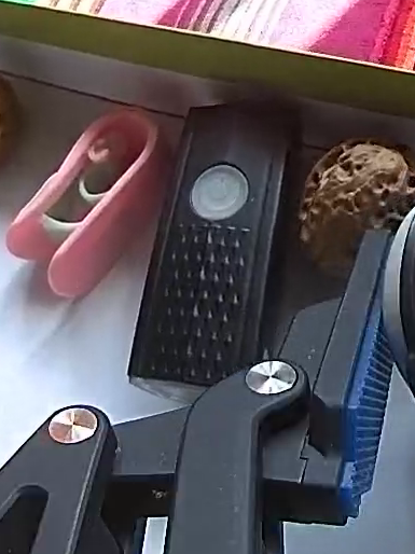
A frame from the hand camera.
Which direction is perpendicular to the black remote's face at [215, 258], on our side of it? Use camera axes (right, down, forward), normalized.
[-0.32, -0.38, -0.87]
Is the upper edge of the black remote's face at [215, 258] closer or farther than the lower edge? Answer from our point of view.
Farther
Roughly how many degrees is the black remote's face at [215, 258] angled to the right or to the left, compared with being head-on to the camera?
20 deg left
